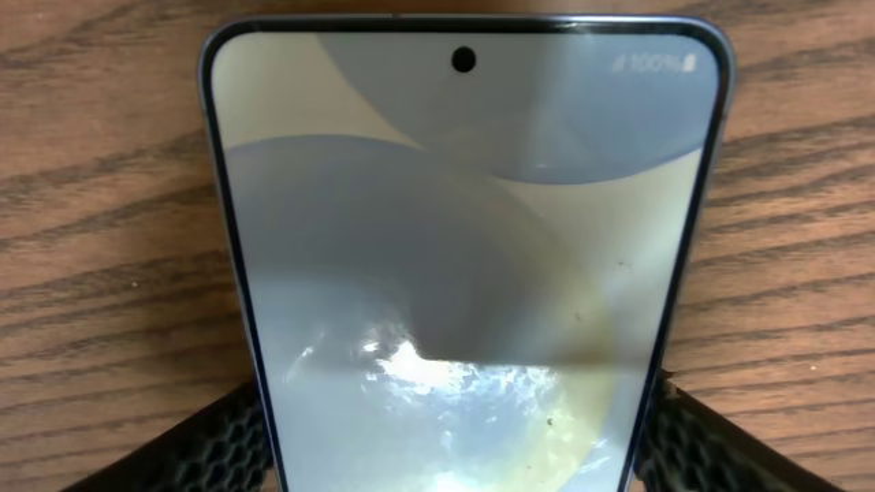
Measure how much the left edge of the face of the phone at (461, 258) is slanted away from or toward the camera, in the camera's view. toward by 3°
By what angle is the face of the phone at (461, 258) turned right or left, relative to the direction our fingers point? 0°
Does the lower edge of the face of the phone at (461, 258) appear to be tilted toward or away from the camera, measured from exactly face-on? away
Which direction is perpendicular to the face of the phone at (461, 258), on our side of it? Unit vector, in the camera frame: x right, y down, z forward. [-0.01, 0.39, -0.92]
